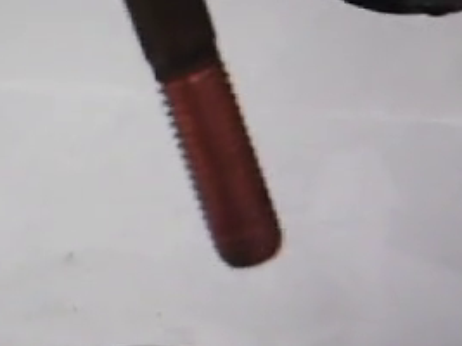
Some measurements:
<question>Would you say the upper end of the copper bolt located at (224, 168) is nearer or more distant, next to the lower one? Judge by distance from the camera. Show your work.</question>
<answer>Ends: upper (191, 72); lower (258, 264)
Axis, lower to upper (right, down, forward): [-0.31, -0.90, -0.30]
Result: Nearer.</answer>
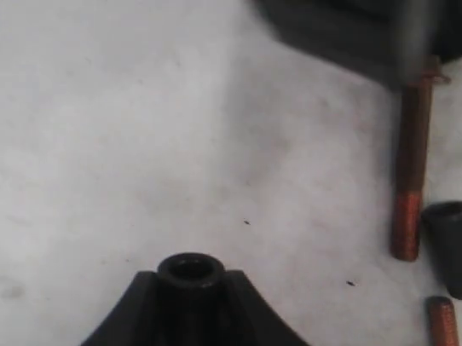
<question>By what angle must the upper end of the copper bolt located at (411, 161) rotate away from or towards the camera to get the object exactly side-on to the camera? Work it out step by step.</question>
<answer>Ends: upper (419, 57); lower (403, 260)
Axis, lower to upper (right, down, forward): [0.01, -0.99, -0.13]
Result: Turn it away from the camera by 6 degrees.</answer>
